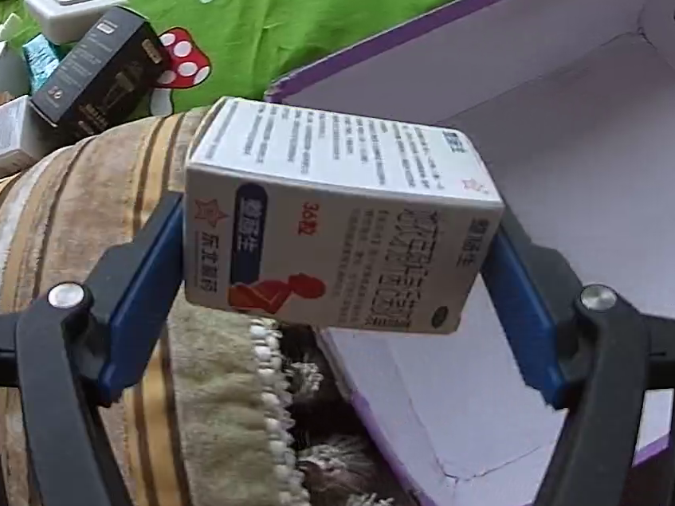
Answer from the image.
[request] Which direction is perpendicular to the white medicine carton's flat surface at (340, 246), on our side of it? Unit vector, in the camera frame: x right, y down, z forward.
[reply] x=0.01, y=0.60, z=-0.80
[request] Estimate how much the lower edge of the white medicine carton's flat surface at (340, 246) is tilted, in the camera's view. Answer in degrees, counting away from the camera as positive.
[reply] 36
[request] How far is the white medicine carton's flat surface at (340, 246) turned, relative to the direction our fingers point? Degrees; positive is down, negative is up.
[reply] 0
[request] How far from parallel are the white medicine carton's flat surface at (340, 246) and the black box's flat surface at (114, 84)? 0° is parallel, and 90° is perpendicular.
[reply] 54°.
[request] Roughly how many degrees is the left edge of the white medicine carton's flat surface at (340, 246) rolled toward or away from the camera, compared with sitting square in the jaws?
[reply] 0°.
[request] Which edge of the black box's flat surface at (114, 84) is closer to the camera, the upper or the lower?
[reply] Upper.
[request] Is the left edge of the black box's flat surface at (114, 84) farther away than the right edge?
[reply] No.
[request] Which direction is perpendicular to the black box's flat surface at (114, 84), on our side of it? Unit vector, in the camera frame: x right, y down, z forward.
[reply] x=0.81, y=0.44, z=-0.39
